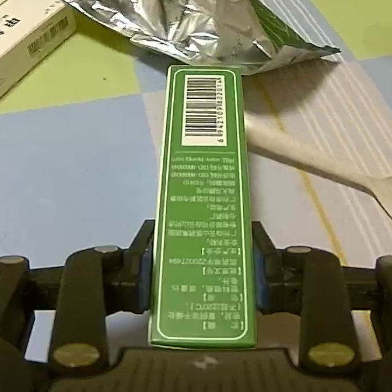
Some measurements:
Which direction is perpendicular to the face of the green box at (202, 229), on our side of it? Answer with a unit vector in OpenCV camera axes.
[-0.02, -0.55, -0.84]
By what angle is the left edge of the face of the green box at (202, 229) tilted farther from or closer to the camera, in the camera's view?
0°.
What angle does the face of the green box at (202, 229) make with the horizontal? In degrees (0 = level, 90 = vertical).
5°.
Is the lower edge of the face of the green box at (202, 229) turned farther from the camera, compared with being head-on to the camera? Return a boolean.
False
